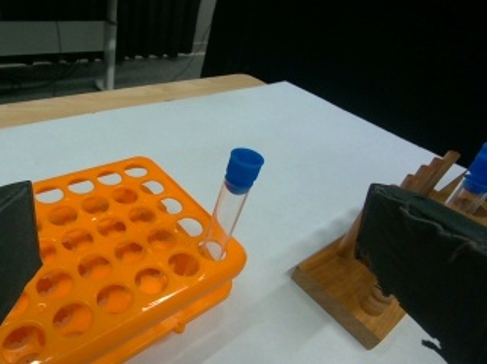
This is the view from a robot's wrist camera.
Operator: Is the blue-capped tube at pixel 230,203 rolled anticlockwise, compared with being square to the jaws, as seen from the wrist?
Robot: no
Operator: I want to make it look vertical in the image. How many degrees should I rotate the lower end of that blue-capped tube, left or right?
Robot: turn it 20° right
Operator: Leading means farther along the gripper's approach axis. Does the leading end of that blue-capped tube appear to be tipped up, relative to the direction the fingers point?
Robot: no
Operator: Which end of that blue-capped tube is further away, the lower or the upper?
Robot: the lower end
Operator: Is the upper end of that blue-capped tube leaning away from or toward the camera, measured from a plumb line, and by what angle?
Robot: 1° toward the camera
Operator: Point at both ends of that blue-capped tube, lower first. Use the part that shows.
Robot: 211,258 and 249,149
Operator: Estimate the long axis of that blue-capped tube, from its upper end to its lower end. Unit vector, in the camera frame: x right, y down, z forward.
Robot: (-0.28, 0.77, 0.57)
